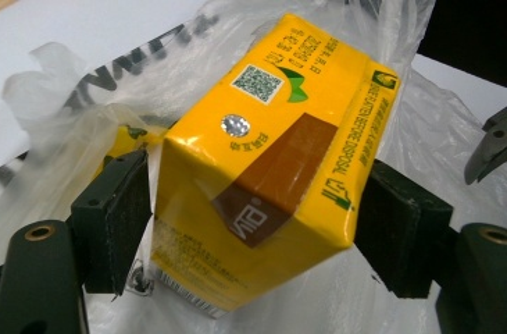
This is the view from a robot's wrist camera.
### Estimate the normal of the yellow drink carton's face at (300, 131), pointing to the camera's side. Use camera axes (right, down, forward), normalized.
x=0.27, y=-0.51, z=-0.82

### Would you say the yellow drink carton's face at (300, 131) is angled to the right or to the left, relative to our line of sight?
Right.

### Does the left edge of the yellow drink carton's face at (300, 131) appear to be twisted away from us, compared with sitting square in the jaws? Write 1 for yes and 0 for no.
0

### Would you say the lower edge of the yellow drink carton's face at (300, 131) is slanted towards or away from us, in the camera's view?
Towards.

